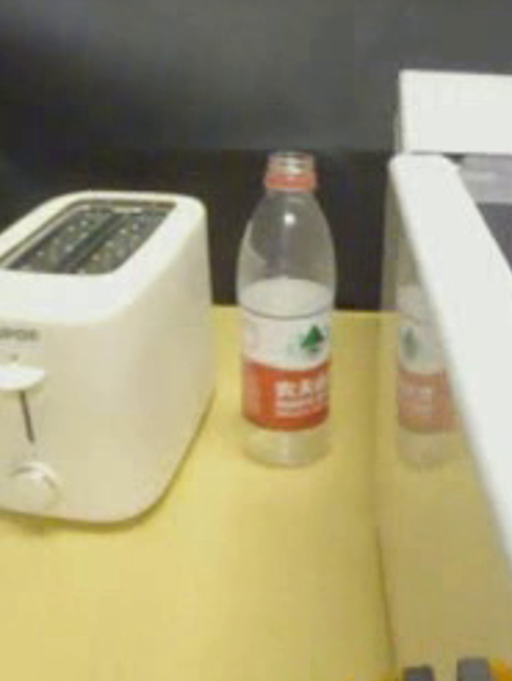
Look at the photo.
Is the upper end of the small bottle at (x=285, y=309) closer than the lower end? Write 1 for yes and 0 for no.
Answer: 1
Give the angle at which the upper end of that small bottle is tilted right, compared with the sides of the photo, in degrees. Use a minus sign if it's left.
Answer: 0
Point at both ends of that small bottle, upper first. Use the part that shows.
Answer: (x=287, y=153) and (x=288, y=466)
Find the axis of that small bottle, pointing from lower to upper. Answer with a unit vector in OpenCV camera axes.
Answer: [-0.01, -0.95, -0.31]
